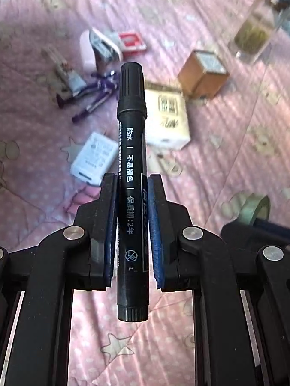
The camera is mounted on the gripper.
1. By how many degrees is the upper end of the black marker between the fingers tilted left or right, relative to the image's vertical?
0 degrees.
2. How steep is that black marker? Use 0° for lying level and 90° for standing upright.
9 degrees.
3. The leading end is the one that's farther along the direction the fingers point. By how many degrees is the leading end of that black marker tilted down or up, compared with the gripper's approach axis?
45 degrees up.
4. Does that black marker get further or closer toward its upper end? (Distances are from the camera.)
Further.
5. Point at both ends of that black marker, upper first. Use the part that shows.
x=132, y=62 and x=132, y=322
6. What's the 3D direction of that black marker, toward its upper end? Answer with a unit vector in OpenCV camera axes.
(-0.02, -0.98, 0.22)
